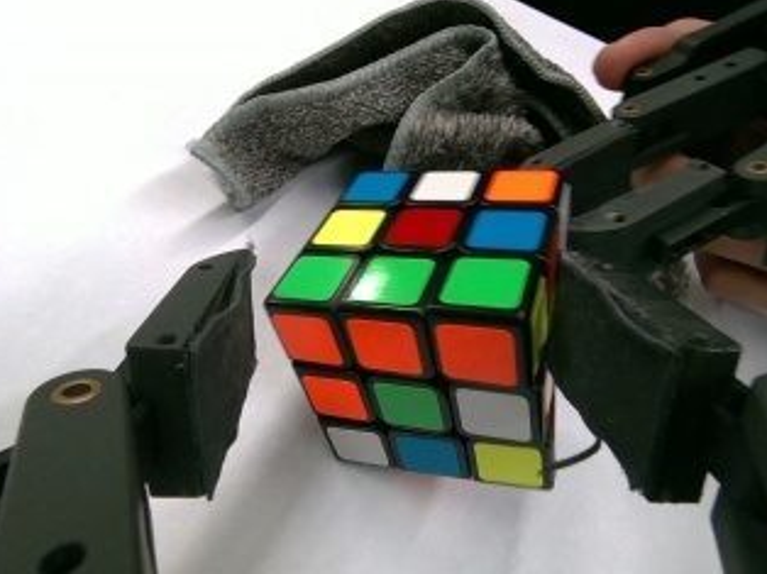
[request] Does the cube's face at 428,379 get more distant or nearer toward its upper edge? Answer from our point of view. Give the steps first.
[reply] Normal (right, down, forward): x=-0.24, y=0.61, z=-0.76
Result: Nearer
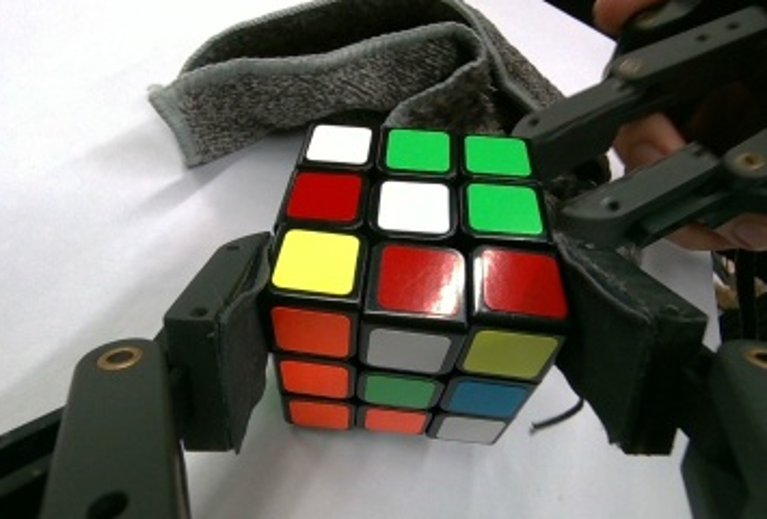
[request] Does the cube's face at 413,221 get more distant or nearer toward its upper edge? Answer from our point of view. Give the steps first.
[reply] Normal (right, down, forward): x=0.07, y=-0.60, z=-0.80
Result: More distant
